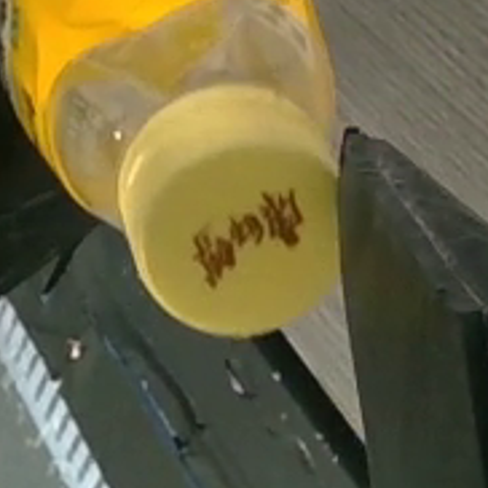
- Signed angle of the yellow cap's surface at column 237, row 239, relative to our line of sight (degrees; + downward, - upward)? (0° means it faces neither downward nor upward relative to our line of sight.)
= 28
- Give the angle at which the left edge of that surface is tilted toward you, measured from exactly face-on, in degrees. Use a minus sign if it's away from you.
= 7
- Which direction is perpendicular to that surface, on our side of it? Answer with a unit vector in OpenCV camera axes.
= [0.11, 0.47, -0.88]
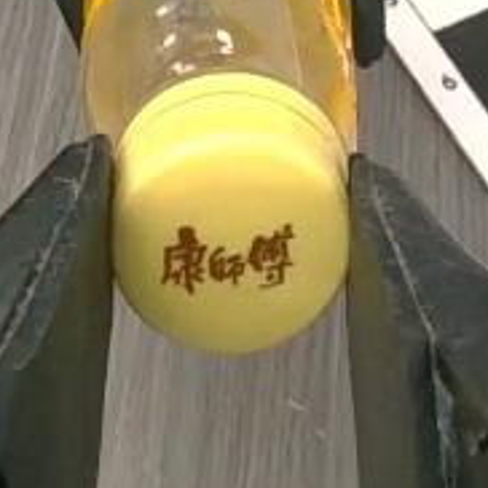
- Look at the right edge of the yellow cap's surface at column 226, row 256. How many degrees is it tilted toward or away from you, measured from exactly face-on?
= Away by 6°
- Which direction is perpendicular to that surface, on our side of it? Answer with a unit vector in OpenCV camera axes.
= [0.10, 0.54, -0.84]
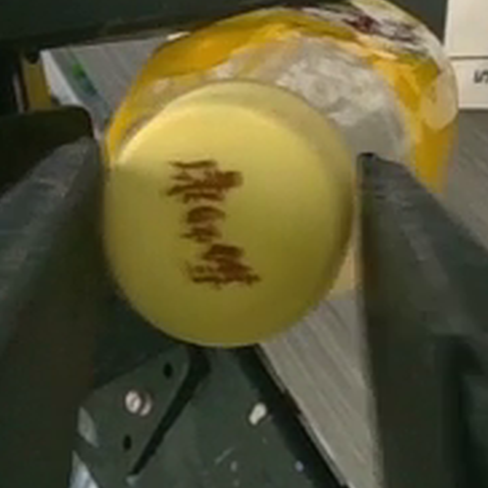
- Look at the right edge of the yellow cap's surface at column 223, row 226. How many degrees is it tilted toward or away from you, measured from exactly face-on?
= Toward by 6°
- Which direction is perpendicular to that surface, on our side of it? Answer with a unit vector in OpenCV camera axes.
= [-0.08, 0.39, -0.92]
